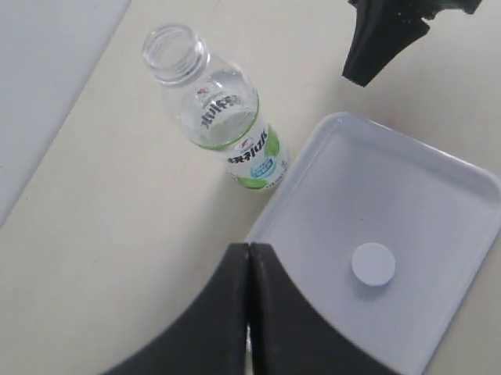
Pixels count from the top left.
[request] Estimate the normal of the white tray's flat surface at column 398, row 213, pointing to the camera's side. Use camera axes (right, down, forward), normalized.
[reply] x=-0.25, y=-0.26, z=-0.93
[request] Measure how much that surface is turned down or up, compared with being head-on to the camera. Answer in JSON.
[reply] {"direction": "up", "degrees": 12}
